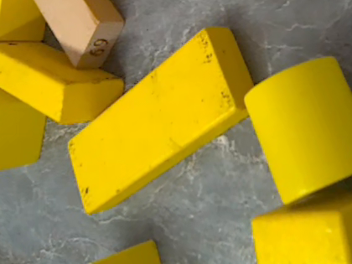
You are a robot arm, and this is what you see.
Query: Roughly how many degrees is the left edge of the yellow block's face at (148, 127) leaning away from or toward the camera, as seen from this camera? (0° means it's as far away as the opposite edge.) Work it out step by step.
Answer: Normal (right, down, forward): (-0.69, 0.12, -0.71)
Result: 47 degrees away from the camera.
